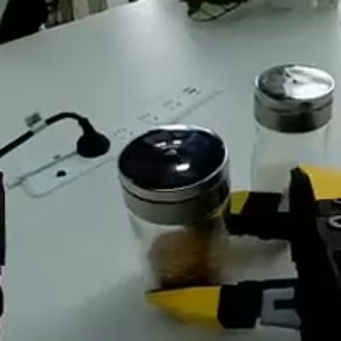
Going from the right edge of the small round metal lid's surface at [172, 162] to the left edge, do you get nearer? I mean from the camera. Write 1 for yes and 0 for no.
0
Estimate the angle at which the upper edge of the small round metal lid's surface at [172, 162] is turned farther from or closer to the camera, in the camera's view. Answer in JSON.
{"direction": "farther", "degrees": 46}
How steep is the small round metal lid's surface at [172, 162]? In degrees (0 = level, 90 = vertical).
5°
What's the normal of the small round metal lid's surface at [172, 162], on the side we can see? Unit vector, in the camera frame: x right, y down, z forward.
[-0.12, -0.70, -0.71]
